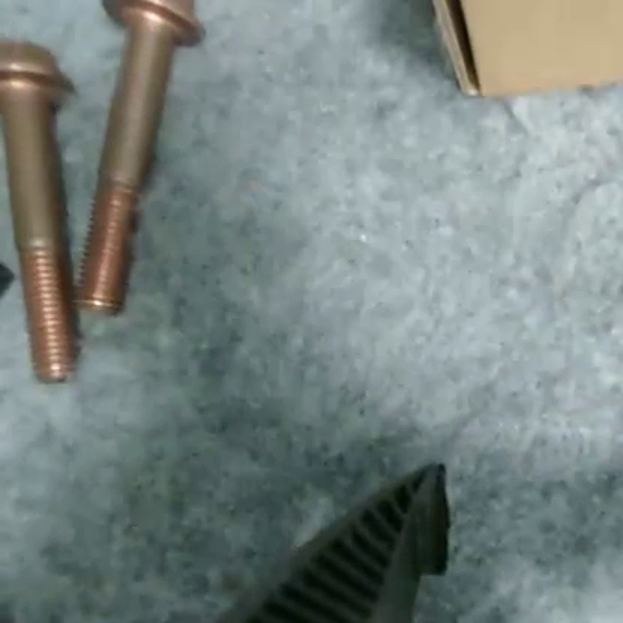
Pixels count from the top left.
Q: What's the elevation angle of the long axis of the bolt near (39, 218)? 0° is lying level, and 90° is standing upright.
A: 4 degrees
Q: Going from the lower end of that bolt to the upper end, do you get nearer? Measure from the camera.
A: no
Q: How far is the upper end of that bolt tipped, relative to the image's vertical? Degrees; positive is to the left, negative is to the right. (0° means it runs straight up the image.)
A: 5
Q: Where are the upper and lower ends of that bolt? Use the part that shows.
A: (25, 42) and (55, 381)
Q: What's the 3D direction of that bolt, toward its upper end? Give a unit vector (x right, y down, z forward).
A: (-0.12, -0.98, 0.17)
